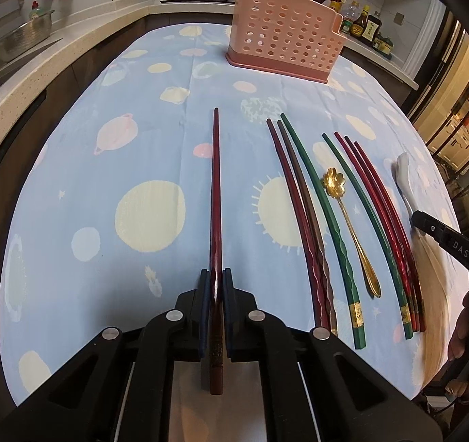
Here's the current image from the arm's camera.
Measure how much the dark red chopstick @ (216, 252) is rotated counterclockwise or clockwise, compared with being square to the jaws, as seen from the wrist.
0 degrees
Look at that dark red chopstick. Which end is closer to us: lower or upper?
the lower end
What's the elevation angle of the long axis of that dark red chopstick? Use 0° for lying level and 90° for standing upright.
3 degrees
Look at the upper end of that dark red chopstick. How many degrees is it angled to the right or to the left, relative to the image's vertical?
0 degrees
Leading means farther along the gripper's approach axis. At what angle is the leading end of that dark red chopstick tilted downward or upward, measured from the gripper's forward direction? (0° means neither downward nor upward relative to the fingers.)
47 degrees upward
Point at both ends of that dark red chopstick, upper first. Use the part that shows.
(215, 107) and (216, 394)
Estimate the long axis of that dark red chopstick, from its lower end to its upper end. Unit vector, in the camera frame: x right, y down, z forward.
x=-0.04, y=-0.89, z=0.46
